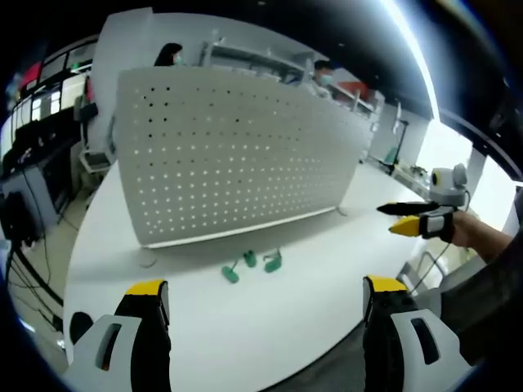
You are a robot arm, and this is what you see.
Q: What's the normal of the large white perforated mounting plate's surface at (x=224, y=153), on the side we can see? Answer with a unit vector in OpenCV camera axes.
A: (0.48, 0.52, -0.71)
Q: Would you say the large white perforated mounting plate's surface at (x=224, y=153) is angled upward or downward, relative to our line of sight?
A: down
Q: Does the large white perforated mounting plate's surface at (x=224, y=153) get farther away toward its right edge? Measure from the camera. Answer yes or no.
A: yes
